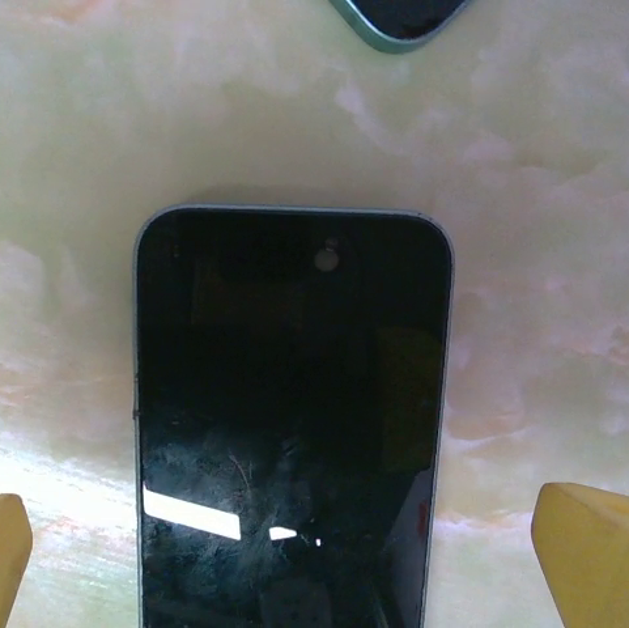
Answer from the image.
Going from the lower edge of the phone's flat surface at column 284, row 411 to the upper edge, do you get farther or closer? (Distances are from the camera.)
closer

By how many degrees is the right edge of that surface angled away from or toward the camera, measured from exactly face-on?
6° away from the camera

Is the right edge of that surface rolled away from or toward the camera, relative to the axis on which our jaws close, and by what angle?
5° away from the camera

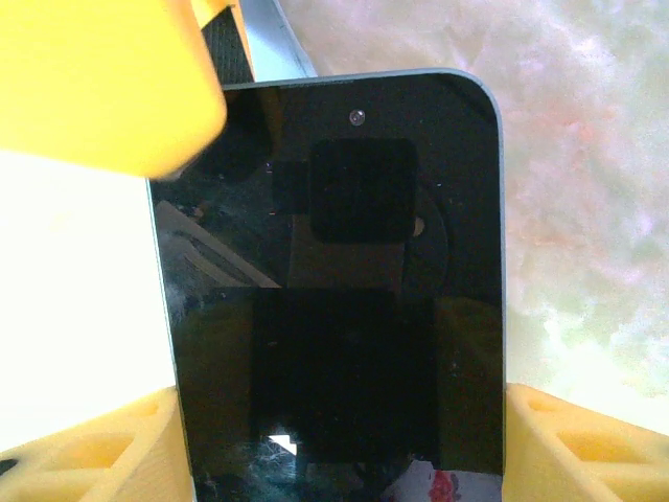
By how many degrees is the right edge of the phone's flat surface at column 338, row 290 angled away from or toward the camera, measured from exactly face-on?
0°

